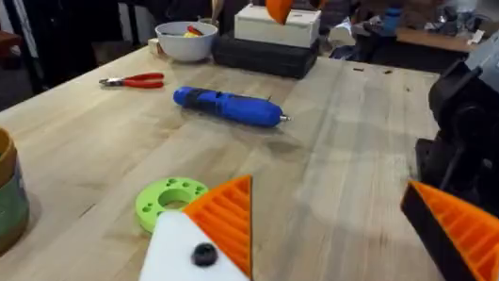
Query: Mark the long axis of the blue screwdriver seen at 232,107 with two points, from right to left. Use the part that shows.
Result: 289,119 and 173,94
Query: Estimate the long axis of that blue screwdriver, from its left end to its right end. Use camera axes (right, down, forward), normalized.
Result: [0.89, 0.23, -0.39]
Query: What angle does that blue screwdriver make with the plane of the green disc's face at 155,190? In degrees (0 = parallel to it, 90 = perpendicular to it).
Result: 3°
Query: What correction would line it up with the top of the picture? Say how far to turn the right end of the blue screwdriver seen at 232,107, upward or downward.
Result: Turn it up by 12°
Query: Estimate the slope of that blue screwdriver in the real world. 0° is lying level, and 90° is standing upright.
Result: 2°
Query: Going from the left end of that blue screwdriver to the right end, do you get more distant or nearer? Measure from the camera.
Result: Nearer
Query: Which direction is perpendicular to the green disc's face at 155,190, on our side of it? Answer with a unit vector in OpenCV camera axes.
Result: [0.05, -0.85, -0.52]
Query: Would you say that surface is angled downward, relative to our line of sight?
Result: No
